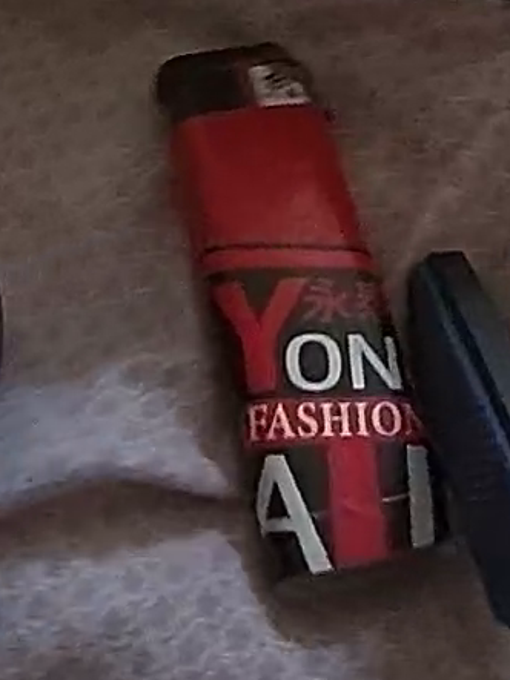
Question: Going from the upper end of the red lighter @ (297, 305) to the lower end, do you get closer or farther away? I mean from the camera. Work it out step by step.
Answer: Ends: lower (369, 563); upper (224, 44)
Axis, upper to lower (right, down, forward): x=0.23, y=0.91, z=-0.34
Result: Closer.

